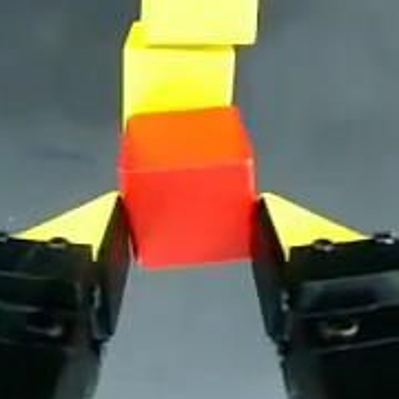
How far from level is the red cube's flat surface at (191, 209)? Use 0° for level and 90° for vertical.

2°

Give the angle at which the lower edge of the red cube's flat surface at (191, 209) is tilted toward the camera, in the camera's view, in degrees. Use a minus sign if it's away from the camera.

-35

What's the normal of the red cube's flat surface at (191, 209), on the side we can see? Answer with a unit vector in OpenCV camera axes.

x=0.03, y=0.56, z=-0.83

